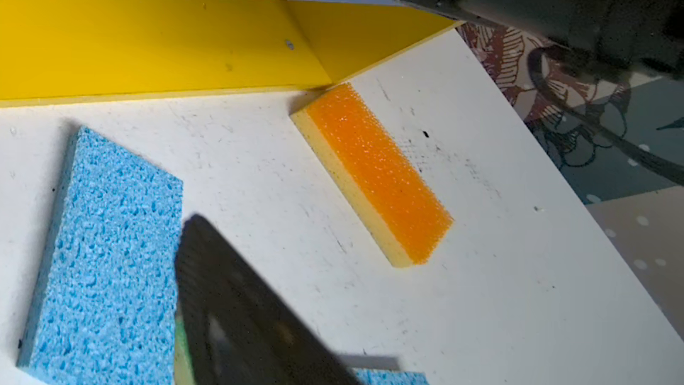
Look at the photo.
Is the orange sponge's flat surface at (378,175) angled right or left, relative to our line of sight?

Right

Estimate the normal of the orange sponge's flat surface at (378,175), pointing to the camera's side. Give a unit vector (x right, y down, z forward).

(0.73, -0.30, -0.61)

